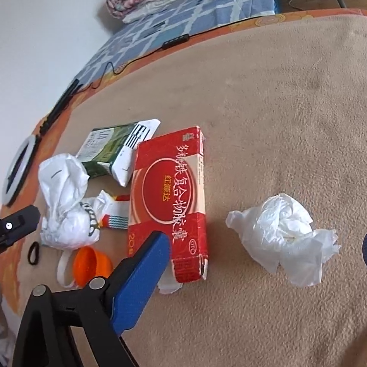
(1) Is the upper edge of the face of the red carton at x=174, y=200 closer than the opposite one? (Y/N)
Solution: N
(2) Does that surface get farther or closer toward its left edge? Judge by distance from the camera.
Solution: Farther
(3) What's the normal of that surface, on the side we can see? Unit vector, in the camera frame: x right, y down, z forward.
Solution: [-0.44, -0.48, -0.75]
